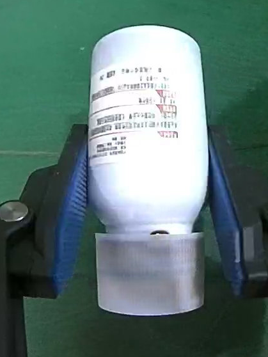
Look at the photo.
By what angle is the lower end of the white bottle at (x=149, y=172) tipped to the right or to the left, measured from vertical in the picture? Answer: 1 deg right
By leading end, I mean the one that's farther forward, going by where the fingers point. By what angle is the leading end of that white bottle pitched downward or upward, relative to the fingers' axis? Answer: 49 deg up
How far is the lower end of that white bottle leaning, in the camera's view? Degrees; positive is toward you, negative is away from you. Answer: 7
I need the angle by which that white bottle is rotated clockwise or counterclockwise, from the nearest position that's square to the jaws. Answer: 2 deg CCW
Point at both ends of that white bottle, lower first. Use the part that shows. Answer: (x=152, y=315) and (x=146, y=26)
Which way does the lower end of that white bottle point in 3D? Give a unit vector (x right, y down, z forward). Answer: (0.01, 1.00, -0.09)
